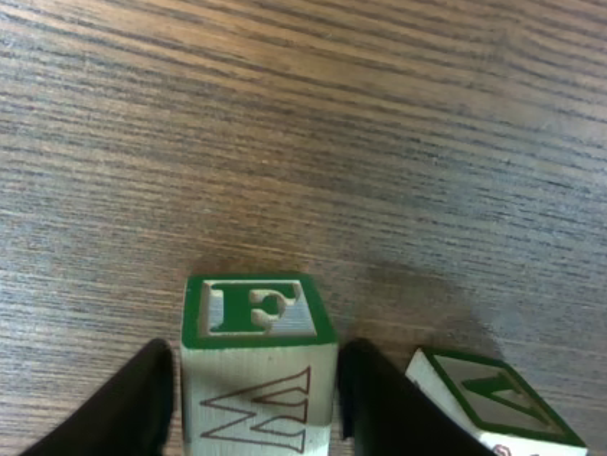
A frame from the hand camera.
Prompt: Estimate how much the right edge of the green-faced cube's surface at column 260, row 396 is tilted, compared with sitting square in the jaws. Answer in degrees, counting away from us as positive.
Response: 6

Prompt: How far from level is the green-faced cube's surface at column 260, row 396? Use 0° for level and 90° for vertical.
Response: 3°

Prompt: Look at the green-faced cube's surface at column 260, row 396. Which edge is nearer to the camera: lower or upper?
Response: The upper edge

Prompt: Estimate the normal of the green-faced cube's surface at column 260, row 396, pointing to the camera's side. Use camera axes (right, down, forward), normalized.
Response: (0.18, 0.32, -0.93)

